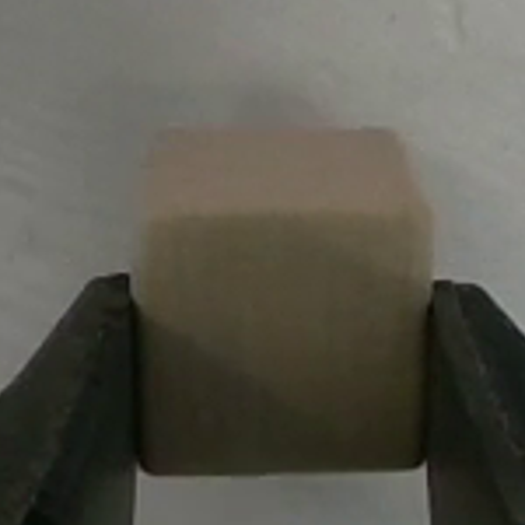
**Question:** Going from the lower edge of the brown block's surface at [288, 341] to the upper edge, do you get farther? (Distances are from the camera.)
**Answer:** nope

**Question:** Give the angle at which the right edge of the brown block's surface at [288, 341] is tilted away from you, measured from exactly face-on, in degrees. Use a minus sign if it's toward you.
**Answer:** 2

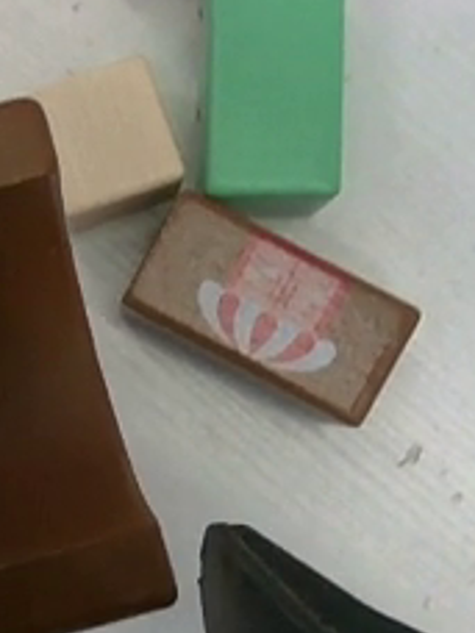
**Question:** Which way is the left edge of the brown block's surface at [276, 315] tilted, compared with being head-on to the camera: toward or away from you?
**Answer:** toward

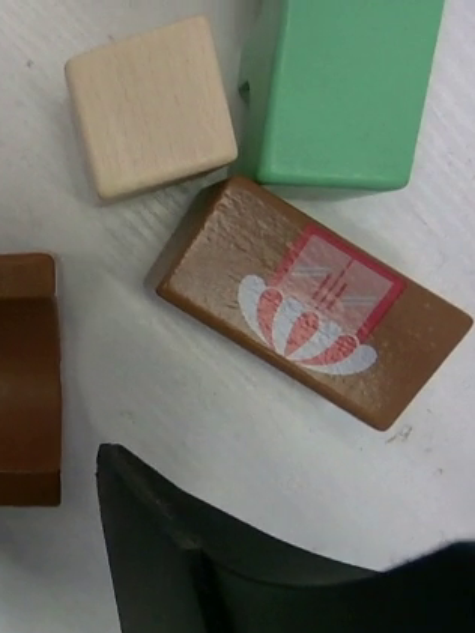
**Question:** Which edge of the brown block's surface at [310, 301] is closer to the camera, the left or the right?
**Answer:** left

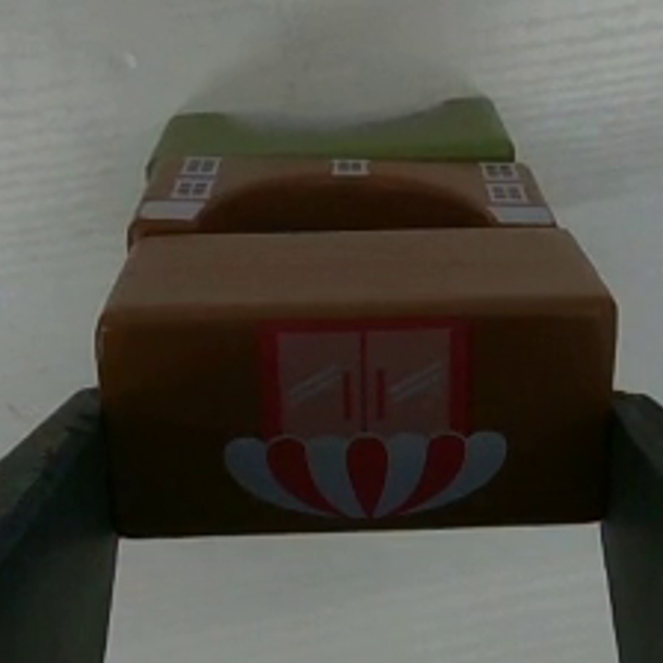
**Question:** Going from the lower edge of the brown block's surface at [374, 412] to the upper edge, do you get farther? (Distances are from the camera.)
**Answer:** nope

